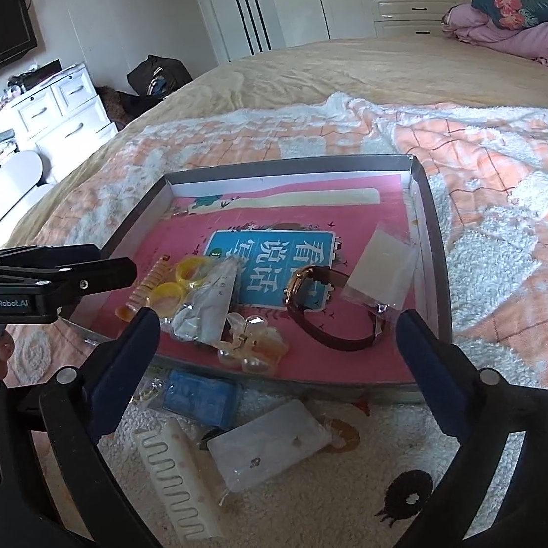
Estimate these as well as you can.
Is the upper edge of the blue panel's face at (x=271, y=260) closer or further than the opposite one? further
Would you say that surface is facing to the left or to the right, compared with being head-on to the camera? left
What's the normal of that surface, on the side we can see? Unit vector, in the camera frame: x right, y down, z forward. x=-0.23, y=-0.62, z=-0.75
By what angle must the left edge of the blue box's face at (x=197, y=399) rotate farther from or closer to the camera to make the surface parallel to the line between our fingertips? turn it 12 deg closer to the camera
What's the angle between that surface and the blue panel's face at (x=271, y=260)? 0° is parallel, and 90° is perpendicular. 11 deg
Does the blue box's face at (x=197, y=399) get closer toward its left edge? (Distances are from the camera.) no
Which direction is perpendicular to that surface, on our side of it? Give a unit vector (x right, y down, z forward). x=-0.21, y=-0.46, z=-0.86
